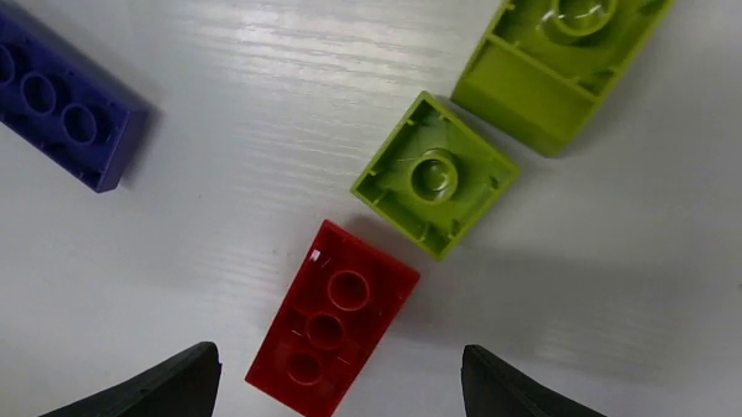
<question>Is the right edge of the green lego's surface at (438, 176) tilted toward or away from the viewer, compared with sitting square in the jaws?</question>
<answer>Toward</answer>
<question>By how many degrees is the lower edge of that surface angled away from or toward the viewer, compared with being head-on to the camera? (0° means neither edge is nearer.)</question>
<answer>6° away</answer>
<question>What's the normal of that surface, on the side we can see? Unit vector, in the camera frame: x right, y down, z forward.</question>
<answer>(-0.23, 0.16, -0.96)</answer>
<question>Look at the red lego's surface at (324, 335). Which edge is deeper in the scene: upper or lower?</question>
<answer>Lower</answer>
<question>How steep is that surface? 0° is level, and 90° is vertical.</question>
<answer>4°</answer>
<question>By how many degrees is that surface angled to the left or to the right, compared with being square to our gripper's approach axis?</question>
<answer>10° left</answer>
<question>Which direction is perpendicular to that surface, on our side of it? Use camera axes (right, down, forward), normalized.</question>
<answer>(-0.14, 0.18, -0.97)</answer>
